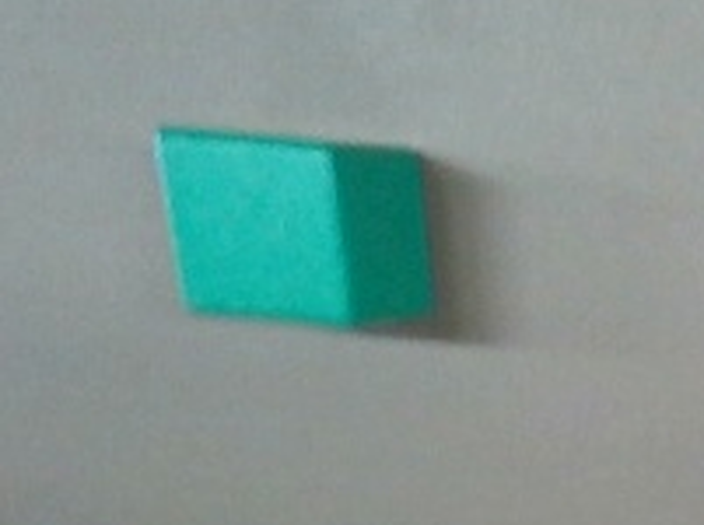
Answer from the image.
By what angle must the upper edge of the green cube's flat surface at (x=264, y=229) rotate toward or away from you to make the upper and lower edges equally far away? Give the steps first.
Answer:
Normal (right, down, forward): x=-0.42, y=0.07, z=-0.90
Result: turn it away from me by 3°
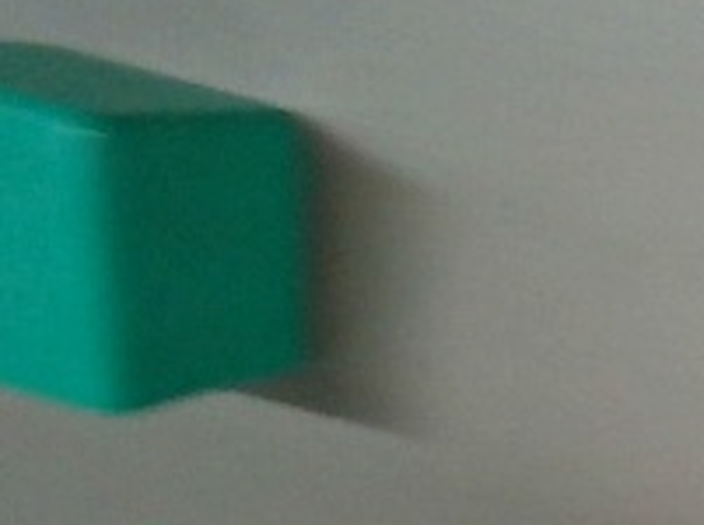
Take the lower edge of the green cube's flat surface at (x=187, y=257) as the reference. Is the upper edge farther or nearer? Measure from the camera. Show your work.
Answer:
Normal (right, down, forward): x=0.79, y=0.18, z=-0.58
Result: nearer
